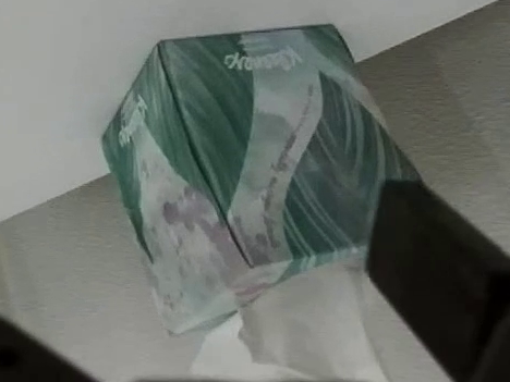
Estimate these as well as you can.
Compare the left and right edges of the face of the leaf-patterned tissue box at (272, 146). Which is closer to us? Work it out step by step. Normal (right, down, forward): (0.36, -0.39, -0.85)
Result: the left edge
